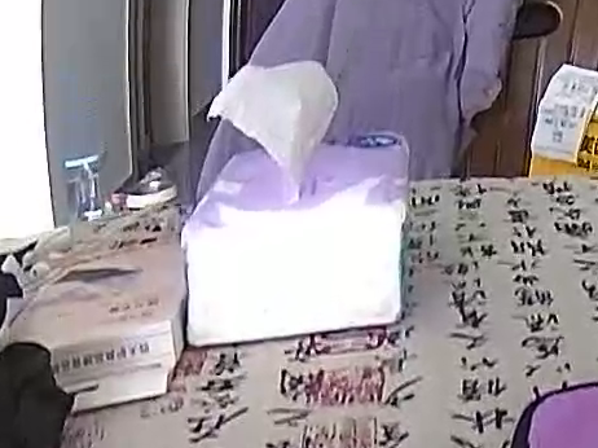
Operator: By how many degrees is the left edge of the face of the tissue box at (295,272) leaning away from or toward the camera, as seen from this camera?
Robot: away by 5°
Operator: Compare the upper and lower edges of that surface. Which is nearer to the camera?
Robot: upper
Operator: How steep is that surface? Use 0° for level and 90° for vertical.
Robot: 87°
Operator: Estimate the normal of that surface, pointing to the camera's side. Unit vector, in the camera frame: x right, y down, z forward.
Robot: x=-0.08, y=0.27, z=-0.96
